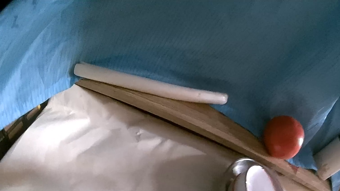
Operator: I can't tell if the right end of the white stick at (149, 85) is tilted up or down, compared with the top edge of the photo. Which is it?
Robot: down
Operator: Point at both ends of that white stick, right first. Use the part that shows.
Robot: (225, 106) and (73, 72)
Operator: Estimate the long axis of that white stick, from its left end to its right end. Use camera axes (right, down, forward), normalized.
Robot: (0.96, 0.26, 0.13)
